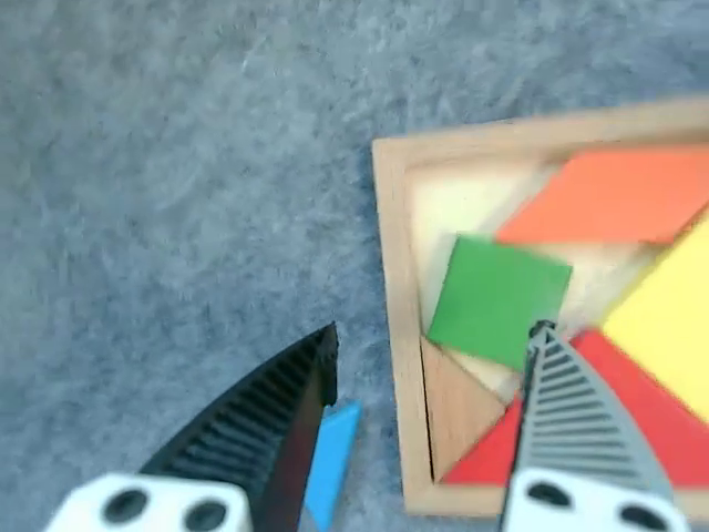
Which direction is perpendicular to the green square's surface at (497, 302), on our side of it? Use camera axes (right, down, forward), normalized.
(-0.19, 0.05, -0.98)
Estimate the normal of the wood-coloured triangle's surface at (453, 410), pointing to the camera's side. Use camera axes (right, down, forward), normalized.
(-0.19, 0.07, -0.98)
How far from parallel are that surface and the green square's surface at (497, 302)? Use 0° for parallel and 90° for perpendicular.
1°
